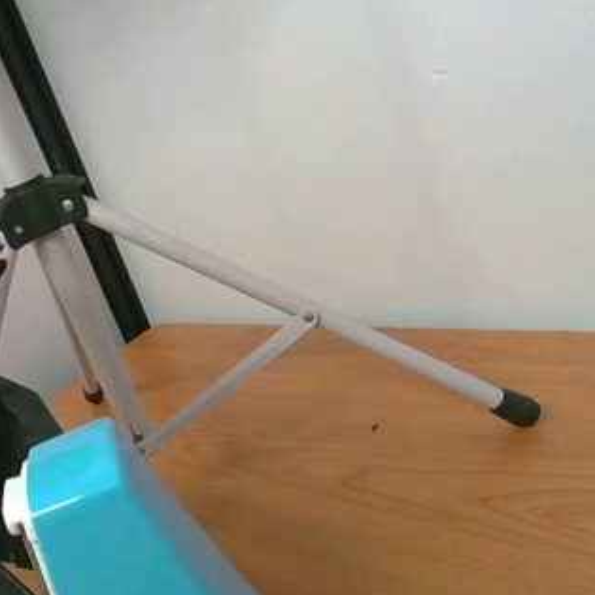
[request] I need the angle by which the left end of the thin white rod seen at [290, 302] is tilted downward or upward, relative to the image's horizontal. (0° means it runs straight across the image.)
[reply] 25 degrees up.
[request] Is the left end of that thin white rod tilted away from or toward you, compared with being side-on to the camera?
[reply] Toward.
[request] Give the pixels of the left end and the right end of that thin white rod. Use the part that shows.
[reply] [84, 208] and [502, 400]
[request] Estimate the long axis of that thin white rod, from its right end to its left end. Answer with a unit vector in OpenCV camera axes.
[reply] x=-0.89, y=-0.42, z=-0.16
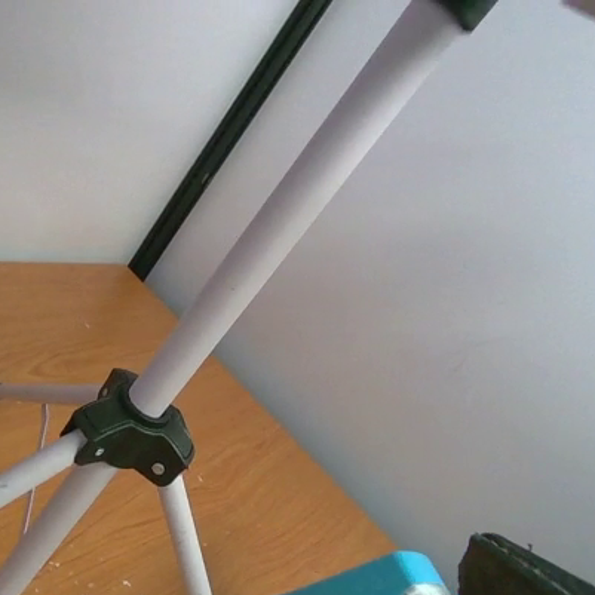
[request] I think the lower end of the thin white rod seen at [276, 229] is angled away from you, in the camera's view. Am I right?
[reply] Yep.
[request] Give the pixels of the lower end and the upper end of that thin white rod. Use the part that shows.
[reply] [139, 408] and [444, 9]
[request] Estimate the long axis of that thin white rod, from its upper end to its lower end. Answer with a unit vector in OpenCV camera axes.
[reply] x=-0.61, y=0.75, z=0.24
